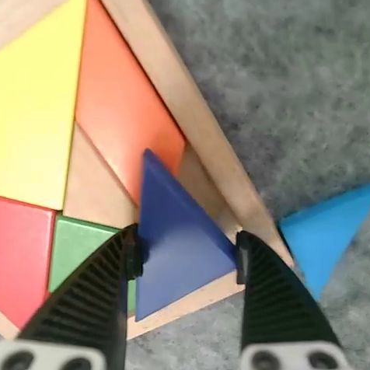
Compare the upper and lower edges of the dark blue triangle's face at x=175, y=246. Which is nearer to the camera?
The upper edge
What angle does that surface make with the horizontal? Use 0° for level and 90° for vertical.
7 degrees
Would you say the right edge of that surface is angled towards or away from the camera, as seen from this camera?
Towards the camera
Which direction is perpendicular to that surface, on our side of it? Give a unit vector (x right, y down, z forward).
[-0.18, 0.44, -0.88]
